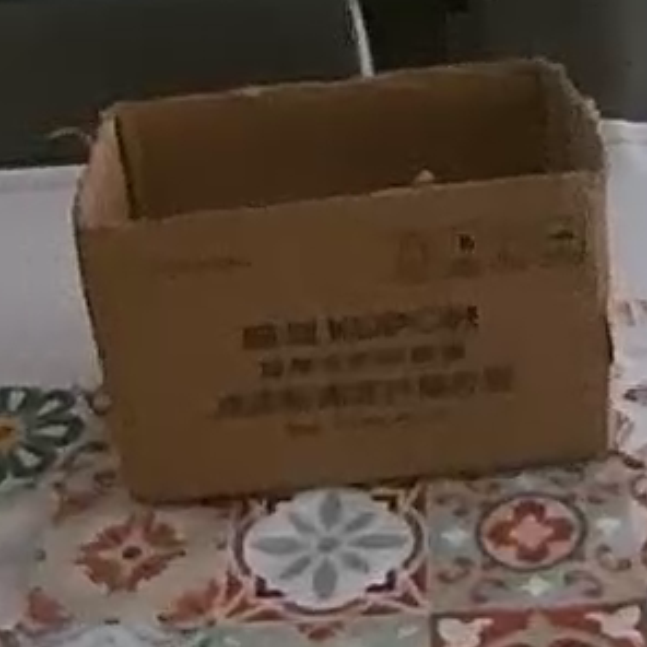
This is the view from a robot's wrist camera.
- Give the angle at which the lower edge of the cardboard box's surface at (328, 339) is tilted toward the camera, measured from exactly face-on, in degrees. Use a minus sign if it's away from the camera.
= -32
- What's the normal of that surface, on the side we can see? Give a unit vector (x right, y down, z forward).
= x=0.01, y=0.52, z=-0.85
